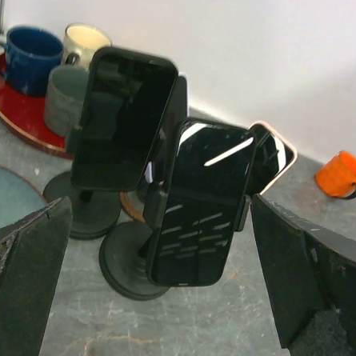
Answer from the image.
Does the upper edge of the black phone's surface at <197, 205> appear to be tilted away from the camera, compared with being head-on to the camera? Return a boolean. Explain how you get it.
Normal (right, down, forward): (0.34, 0.28, -0.90)
Result: False

